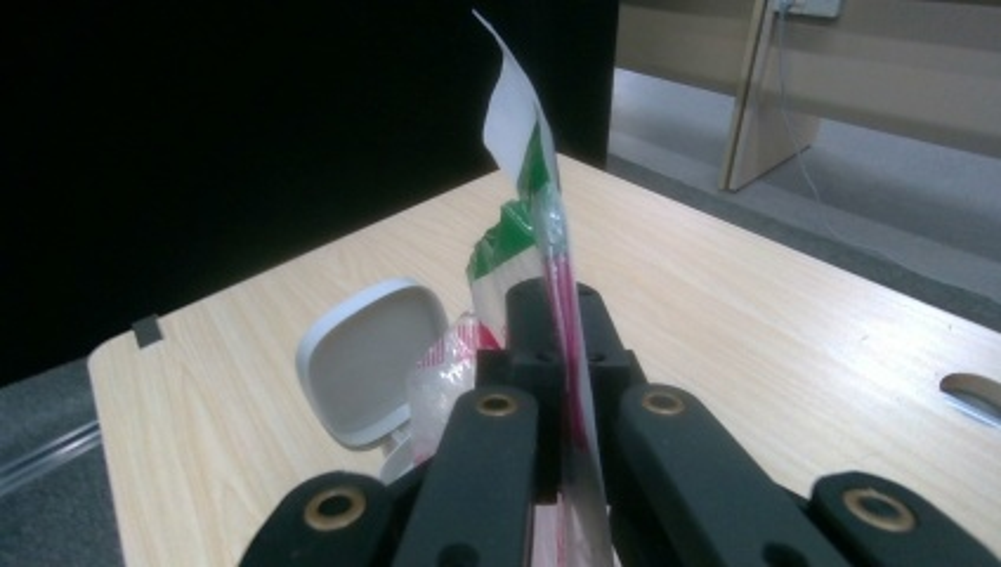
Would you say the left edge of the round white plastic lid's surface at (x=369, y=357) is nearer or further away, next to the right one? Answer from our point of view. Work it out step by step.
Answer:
Normal (right, down, forward): [0.71, 0.43, -0.56]
Result: Nearer
